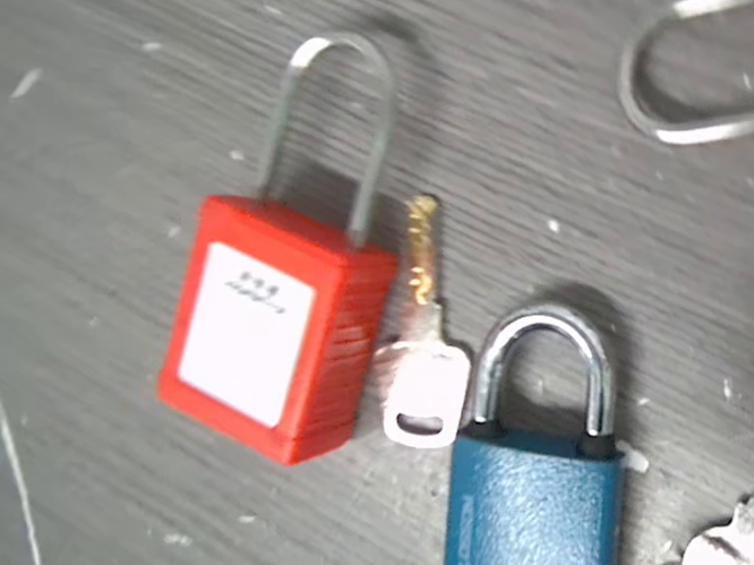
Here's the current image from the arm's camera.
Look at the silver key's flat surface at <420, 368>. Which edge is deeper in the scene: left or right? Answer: left
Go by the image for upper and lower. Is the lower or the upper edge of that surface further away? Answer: lower
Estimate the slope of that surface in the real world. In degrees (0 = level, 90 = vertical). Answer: 3°
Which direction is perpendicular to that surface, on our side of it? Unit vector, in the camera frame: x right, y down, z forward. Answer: (-0.56, 0.08, -0.83)
